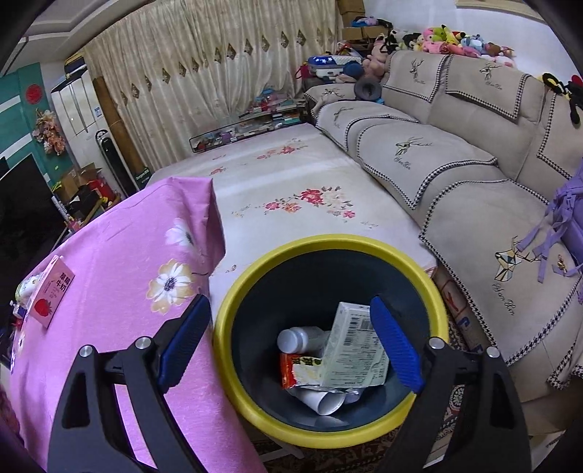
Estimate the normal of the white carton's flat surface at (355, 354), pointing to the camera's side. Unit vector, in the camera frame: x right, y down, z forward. (0.09, -0.03, -1.00)
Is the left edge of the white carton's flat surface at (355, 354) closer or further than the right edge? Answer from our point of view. Closer
